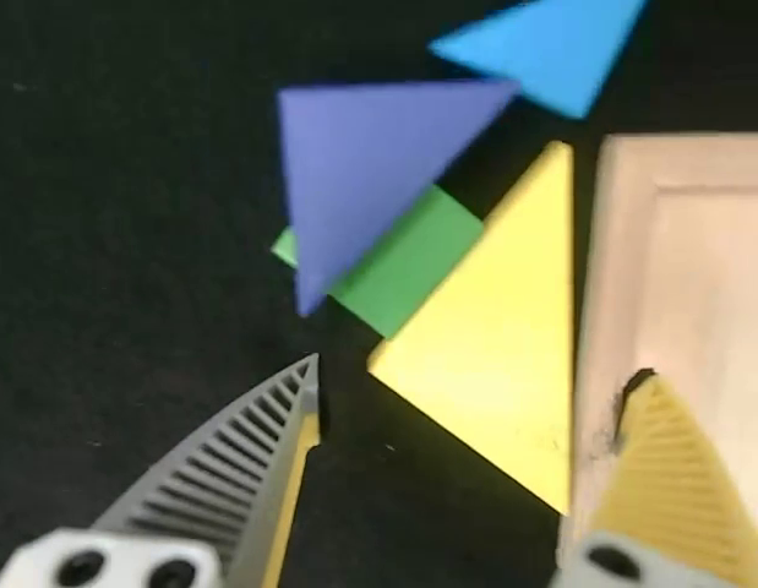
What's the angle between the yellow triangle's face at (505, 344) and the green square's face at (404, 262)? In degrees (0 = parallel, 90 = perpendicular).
5 deg
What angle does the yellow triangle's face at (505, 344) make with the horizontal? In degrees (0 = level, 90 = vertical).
2 deg
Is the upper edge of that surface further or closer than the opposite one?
closer
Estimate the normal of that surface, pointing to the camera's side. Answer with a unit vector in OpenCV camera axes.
[0.05, 0.31, -0.95]
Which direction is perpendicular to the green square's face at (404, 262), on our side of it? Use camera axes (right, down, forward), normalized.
[0.08, 0.39, -0.92]
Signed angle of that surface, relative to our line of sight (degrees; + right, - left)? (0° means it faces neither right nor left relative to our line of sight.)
8
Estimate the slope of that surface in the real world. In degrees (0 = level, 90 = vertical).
6 deg
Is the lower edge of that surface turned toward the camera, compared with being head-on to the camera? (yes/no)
no
